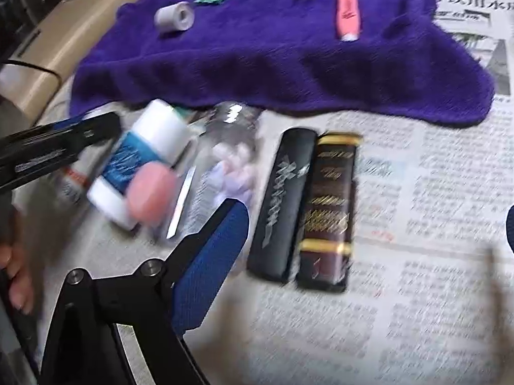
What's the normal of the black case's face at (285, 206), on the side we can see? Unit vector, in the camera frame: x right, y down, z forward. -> (-0.38, -0.39, -0.84)
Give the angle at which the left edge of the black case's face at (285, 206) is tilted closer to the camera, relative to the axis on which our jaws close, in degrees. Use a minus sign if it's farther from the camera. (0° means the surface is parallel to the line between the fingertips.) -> -4
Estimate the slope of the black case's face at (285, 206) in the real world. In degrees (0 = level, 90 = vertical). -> 3°
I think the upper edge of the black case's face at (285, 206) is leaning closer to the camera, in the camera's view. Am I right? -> no
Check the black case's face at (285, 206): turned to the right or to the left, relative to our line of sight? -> left
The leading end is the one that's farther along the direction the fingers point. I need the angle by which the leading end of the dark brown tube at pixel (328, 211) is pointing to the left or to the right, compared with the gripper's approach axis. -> right by 1°
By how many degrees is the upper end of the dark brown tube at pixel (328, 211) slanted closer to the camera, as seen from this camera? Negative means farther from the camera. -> -22
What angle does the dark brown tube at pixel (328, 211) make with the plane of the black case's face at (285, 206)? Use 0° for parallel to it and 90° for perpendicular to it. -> 2°
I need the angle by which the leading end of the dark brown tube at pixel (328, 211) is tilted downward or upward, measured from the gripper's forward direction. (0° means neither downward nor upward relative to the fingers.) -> up by 36°
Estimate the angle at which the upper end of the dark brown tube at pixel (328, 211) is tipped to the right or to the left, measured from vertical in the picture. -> right by 5°
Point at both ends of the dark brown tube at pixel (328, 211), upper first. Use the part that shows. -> (336, 131) and (322, 290)
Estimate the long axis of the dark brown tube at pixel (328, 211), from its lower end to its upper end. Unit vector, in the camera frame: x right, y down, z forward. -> (0.21, -0.90, 0.37)
